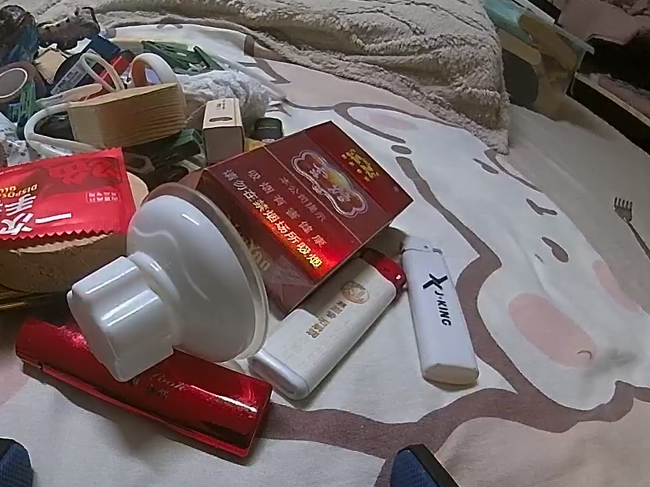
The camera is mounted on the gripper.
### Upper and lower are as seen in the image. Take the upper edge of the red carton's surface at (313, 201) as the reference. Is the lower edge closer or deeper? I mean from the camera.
Closer

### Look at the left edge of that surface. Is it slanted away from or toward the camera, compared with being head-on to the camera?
Toward the camera

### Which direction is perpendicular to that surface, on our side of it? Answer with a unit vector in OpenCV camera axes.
x=0.51, y=-0.56, z=-0.65

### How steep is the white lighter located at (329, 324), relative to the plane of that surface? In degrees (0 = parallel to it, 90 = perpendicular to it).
1 degree

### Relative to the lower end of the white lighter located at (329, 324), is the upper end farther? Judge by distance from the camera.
Yes

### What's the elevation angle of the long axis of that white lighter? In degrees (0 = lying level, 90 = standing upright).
1 degree

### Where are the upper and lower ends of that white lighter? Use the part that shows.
(389, 256) and (268, 390)

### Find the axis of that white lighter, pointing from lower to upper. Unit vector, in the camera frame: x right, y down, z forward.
x=0.49, y=-0.40, z=0.77

